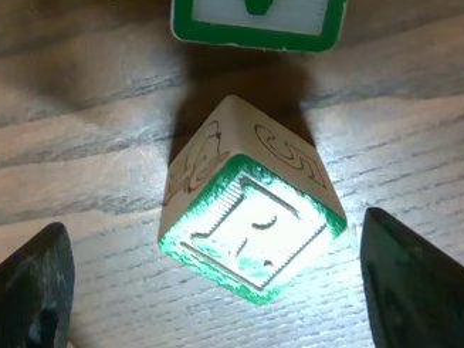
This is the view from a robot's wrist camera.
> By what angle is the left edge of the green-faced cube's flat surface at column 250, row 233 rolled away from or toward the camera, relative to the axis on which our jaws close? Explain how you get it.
Normal (right, down, forward): [0.03, 0.50, -0.87]
Line between the fingertips: [1.00, 0.00, 0.05]
Result: away from the camera by 1°
